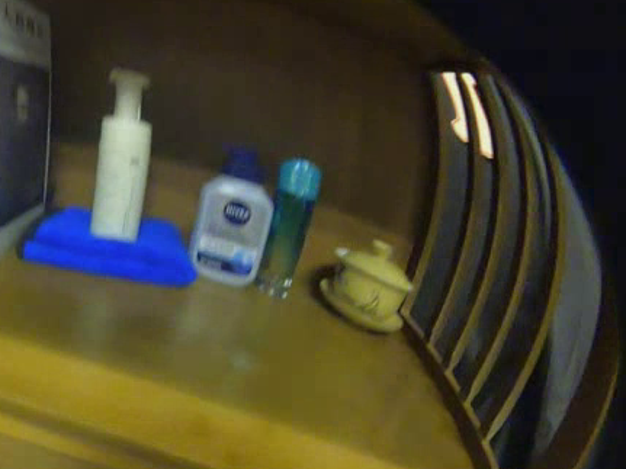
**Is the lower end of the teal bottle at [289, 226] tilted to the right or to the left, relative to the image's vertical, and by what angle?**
left by 12°

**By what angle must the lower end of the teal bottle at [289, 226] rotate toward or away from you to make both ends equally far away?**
turn it toward me by 10°

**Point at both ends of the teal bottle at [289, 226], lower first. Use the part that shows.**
[271, 296] and [300, 157]

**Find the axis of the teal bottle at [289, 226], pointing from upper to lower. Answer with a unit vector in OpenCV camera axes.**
(-0.29, 0.94, 0.17)

